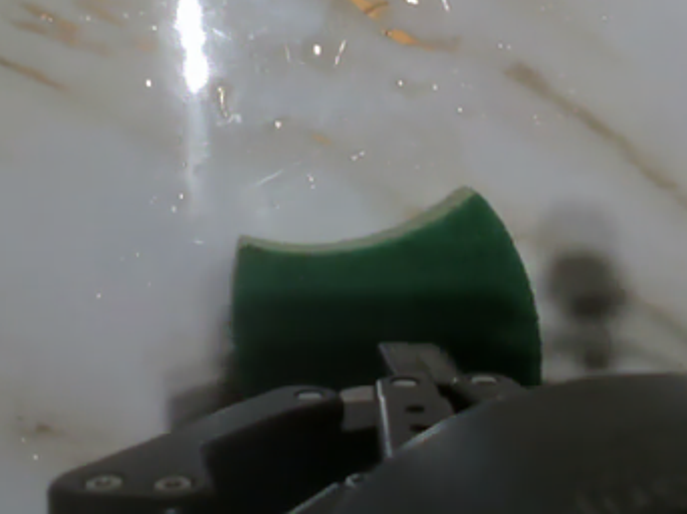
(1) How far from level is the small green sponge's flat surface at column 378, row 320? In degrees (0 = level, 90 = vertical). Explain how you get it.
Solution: Normal (right, down, forward): x=0.02, y=-0.08, z=-1.00
Up: x=0.12, y=0.10, z=-0.99
Result: 12 degrees
